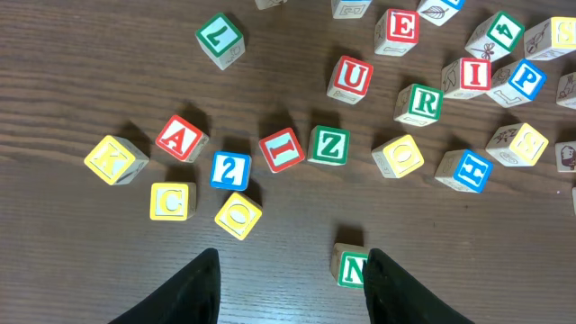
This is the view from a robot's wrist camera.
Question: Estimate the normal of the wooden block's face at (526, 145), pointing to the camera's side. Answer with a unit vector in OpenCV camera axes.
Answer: x=0.09, y=-0.03, z=-1.00

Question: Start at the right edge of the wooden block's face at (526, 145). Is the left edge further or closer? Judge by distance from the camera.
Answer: Closer

